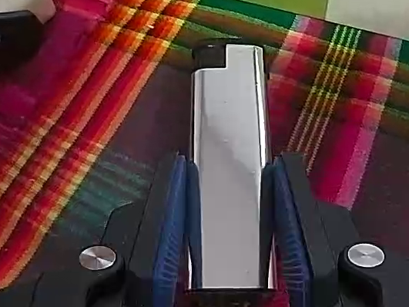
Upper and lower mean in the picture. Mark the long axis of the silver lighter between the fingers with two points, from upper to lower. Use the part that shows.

(229, 38) and (231, 292)

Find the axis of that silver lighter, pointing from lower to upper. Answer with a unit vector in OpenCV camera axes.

x=0.02, y=-0.92, z=0.40

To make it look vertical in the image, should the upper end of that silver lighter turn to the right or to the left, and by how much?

0°

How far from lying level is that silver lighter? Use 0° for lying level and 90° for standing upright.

3°

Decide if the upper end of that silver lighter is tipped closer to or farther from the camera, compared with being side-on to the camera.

farther from the camera

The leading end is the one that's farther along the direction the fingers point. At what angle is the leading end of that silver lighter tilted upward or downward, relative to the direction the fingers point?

39° upward

